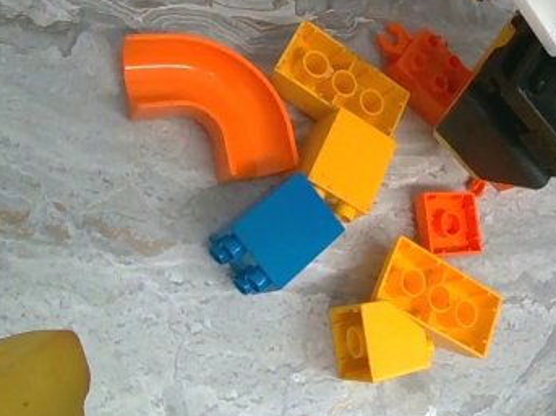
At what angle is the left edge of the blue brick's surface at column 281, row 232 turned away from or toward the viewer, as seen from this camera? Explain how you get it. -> Normal (right, down, forward): [0.34, -0.15, -0.93]
Result: 20° toward
